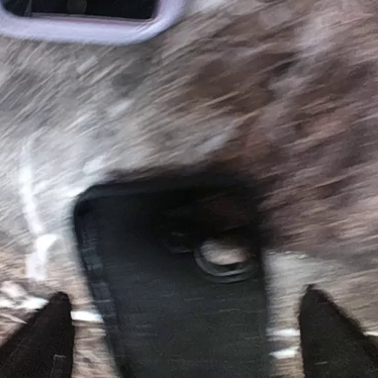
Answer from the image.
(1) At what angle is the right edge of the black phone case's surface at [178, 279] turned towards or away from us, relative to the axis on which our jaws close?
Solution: towards by 7 deg
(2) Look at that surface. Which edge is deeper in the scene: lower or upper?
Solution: lower
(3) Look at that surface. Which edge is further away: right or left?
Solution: left
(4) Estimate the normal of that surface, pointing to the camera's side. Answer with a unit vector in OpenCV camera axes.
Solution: [-0.12, 0.30, -0.95]
